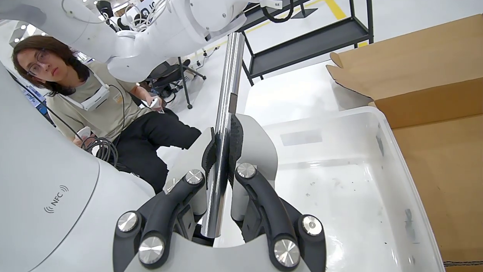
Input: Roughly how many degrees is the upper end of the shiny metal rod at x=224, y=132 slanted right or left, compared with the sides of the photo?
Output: 7 degrees right.
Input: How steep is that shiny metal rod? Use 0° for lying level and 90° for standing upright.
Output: 32 degrees.
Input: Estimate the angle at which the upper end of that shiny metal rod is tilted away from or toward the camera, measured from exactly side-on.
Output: 3 degrees away.
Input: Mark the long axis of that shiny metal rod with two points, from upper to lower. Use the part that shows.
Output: x=236, y=32 and x=211, y=237
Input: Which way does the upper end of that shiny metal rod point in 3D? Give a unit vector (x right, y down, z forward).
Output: (0.12, -0.99, 0.04)
